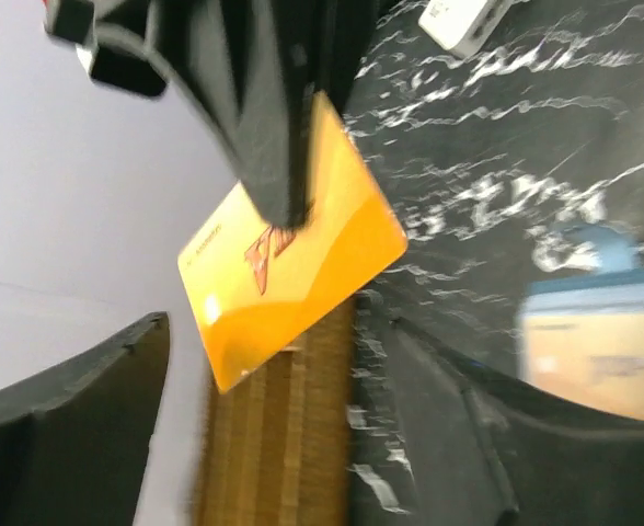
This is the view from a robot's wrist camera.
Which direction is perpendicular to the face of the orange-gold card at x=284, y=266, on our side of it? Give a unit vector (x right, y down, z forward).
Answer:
[-0.65, -0.02, -0.76]
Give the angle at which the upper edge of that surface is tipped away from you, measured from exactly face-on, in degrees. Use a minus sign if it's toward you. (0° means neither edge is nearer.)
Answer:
1
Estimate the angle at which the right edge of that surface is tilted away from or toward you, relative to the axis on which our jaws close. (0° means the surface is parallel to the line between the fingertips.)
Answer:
46 degrees toward
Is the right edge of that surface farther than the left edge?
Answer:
no
